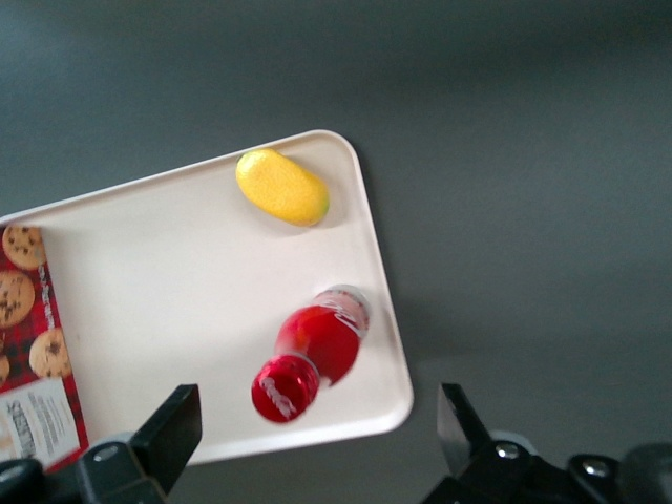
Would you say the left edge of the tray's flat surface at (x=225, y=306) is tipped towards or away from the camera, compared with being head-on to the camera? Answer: away from the camera
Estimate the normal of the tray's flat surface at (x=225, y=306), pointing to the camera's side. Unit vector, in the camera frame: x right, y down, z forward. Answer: x=-0.12, y=0.02, z=-0.99
